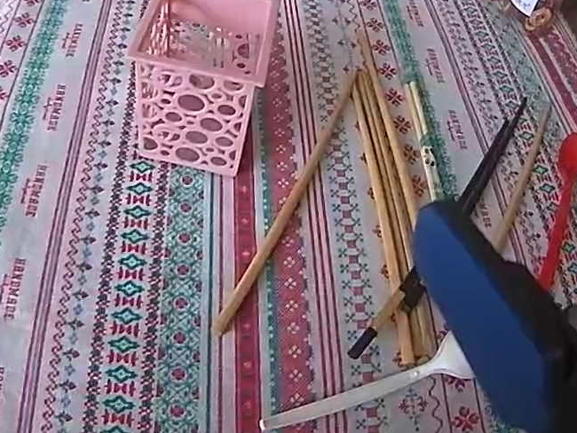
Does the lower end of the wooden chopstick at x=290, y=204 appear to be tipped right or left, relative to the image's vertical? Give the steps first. Ends: lower x=215, y=334; upper x=358, y=69
Result: left
